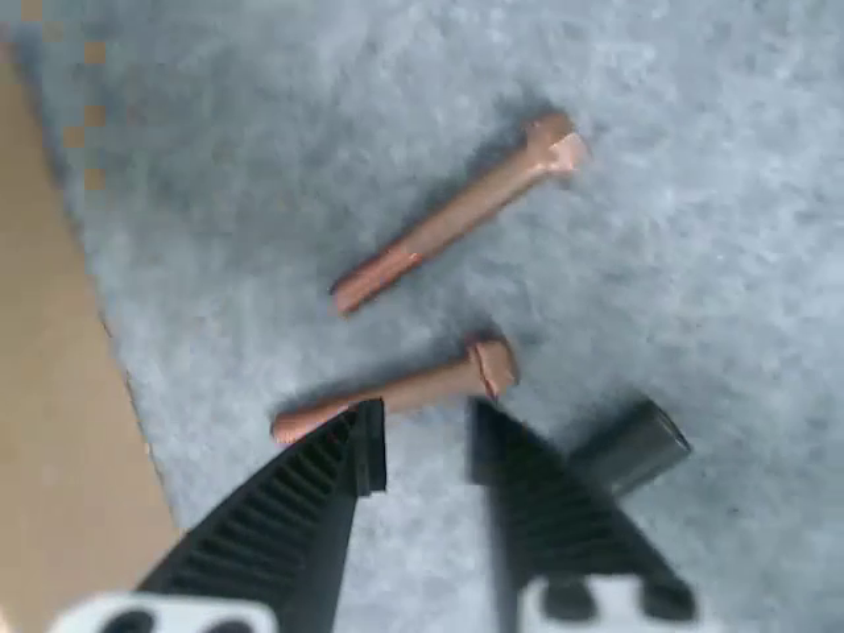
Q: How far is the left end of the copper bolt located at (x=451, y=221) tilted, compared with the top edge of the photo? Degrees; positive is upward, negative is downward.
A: -36
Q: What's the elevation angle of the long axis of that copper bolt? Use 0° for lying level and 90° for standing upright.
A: 6 degrees
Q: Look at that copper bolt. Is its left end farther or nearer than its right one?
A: Farther
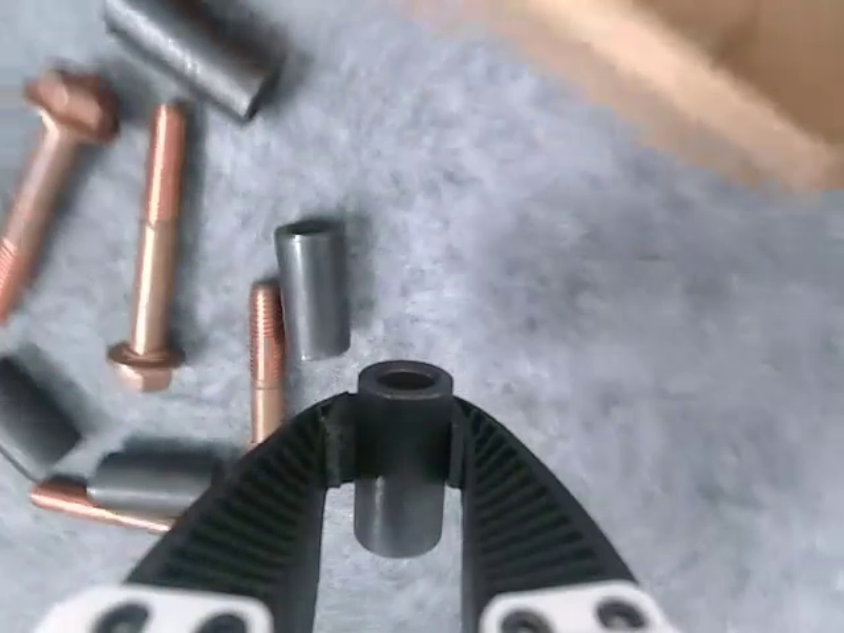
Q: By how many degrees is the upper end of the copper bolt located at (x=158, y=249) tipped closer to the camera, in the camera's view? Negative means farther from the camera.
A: 17
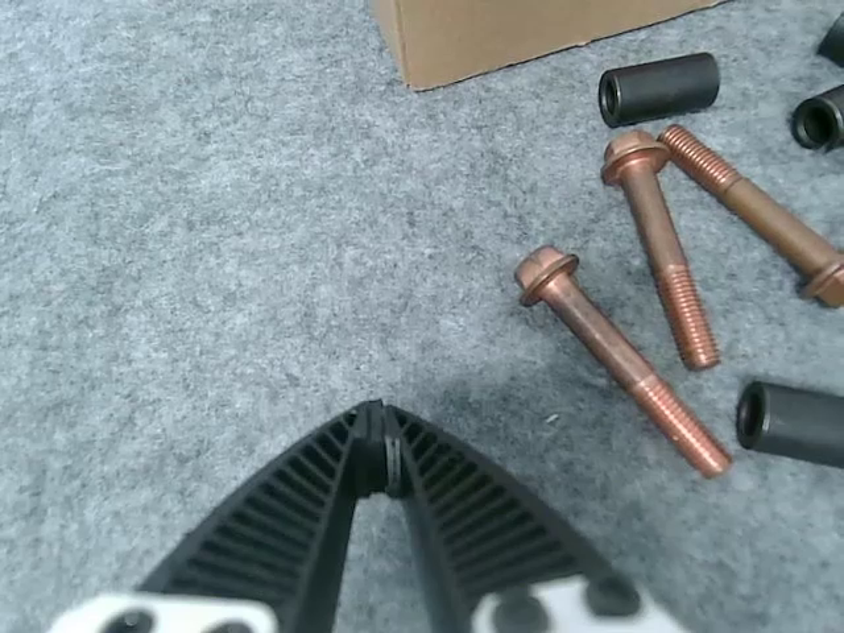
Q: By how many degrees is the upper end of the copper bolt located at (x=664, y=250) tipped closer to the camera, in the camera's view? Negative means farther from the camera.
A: -22
